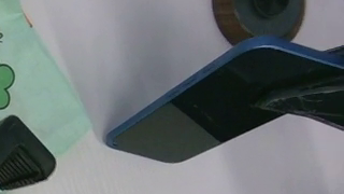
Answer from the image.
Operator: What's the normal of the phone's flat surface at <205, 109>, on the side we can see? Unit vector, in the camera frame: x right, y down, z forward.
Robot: x=0.00, y=0.85, z=-0.53
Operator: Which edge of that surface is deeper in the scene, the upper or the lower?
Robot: Lower
